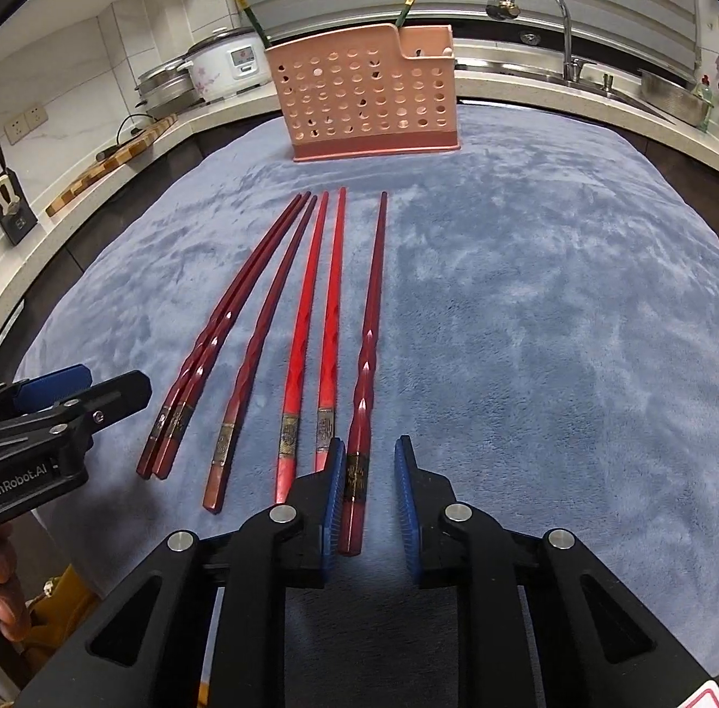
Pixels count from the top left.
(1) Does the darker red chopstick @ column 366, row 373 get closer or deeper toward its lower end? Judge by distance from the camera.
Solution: Closer
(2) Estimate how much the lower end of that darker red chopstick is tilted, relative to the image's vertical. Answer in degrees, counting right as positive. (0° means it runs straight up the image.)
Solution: -5
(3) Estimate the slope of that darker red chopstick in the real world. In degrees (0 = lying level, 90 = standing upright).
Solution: 2 degrees
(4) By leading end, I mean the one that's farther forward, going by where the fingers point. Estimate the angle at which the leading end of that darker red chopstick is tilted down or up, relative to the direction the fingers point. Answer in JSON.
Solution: {"direction": "up", "degrees": 41}
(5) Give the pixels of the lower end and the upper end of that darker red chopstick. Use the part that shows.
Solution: column 349, row 555 and column 384, row 191
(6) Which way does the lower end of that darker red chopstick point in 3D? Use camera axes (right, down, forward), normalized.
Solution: x=-0.09, y=0.80, z=-0.59
